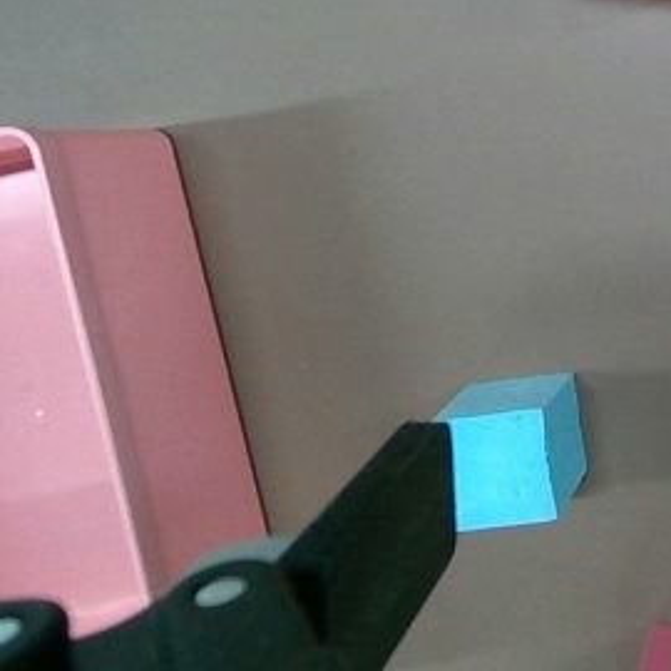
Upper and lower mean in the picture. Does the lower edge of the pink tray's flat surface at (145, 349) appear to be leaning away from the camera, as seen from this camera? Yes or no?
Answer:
no
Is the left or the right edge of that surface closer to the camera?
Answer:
left
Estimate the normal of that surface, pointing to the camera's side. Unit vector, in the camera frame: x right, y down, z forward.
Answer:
(0.88, -0.18, -0.43)
